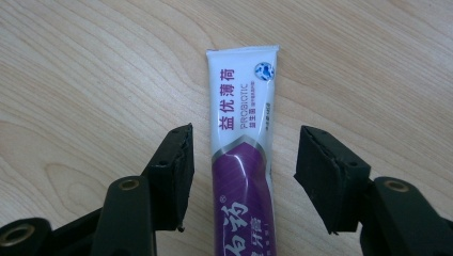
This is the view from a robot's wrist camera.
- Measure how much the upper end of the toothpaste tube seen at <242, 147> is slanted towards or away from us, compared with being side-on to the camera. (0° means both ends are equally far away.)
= away by 18°
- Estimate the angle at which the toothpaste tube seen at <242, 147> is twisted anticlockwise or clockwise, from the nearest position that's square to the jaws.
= 0°
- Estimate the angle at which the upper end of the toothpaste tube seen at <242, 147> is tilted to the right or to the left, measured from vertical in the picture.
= left by 2°
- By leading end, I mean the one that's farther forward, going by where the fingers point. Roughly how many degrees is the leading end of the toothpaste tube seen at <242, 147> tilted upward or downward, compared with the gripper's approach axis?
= up by 52°
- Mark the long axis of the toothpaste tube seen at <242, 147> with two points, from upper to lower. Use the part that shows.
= <239, 47> and <244, 255>
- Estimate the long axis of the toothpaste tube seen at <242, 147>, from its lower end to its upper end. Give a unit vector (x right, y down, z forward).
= [0.00, -0.94, 0.34]
